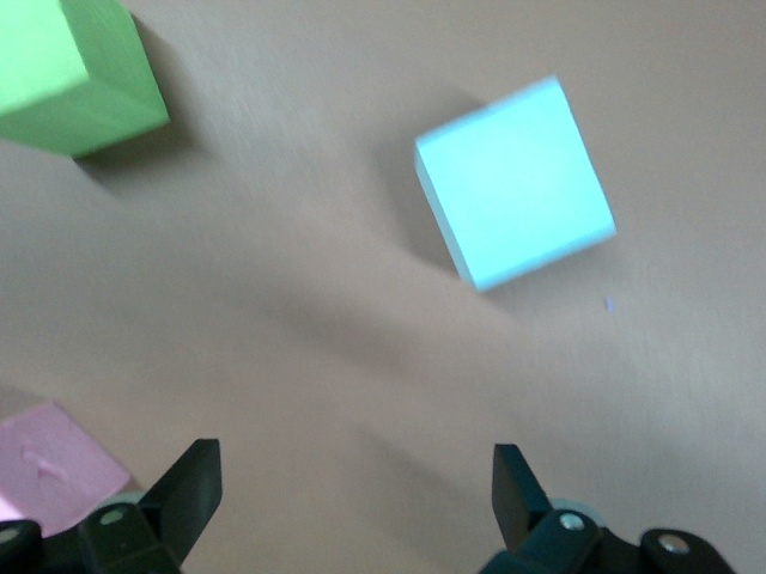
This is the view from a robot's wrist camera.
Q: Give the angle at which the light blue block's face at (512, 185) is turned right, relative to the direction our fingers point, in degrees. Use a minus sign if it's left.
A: -5
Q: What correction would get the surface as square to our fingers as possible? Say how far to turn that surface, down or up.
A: Turn it down by 1°.
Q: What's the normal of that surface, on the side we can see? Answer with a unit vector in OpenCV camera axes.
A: (-0.10, 0.07, -0.99)
